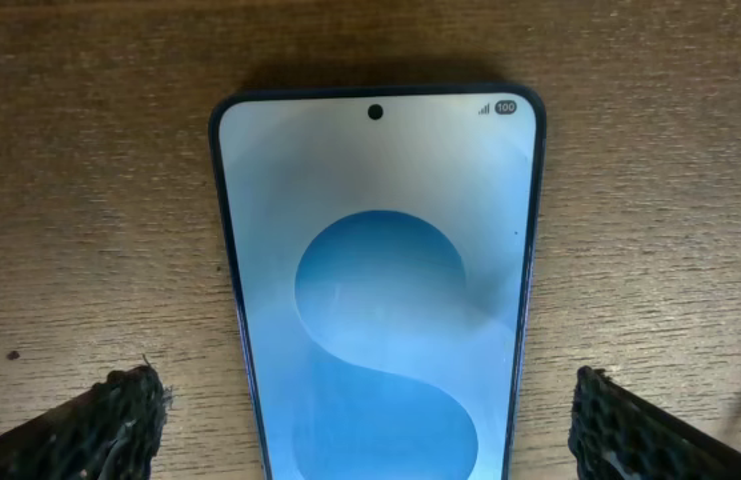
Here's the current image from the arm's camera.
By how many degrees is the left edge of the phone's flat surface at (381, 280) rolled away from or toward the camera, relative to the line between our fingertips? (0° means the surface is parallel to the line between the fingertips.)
0°

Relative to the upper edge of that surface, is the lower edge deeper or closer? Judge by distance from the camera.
deeper

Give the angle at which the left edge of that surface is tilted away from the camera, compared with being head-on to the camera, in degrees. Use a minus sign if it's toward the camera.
0

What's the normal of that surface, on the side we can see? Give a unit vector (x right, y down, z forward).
x=-0.02, y=0.34, z=-0.94

